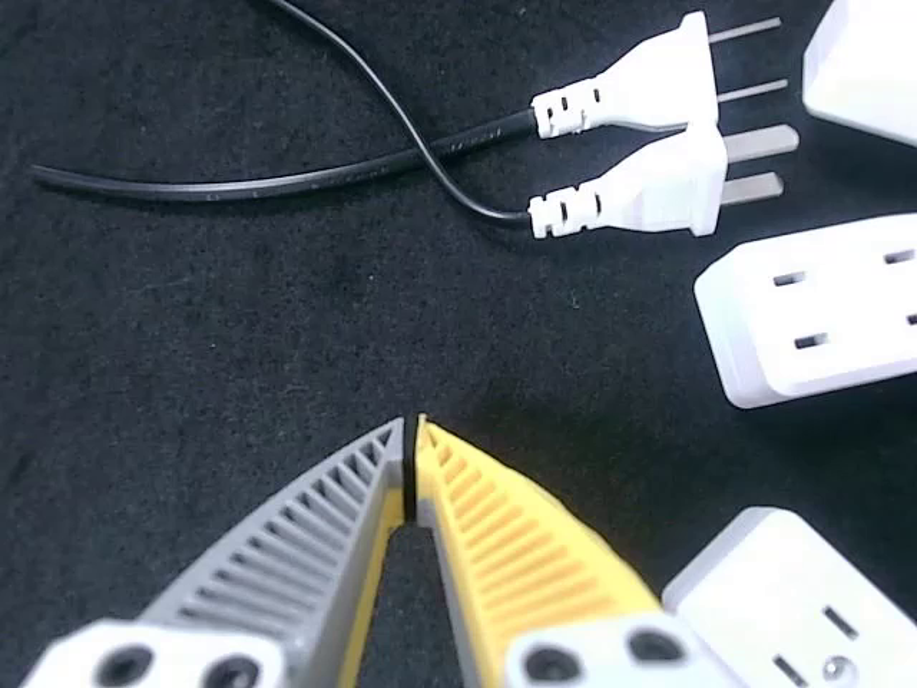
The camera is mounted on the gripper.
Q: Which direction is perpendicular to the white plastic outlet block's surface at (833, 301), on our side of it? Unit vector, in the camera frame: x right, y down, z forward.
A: (-0.04, -0.17, -0.99)
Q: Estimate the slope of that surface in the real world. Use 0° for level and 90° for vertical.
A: 3°
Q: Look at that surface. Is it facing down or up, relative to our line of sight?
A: up
